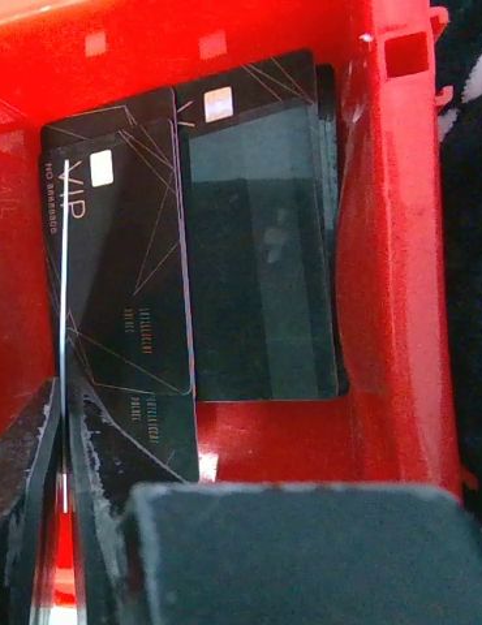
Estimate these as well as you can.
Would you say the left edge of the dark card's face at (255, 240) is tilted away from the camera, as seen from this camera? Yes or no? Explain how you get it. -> Normal (right, down, forward): x=-0.20, y=0.05, z=-0.98
Result: yes
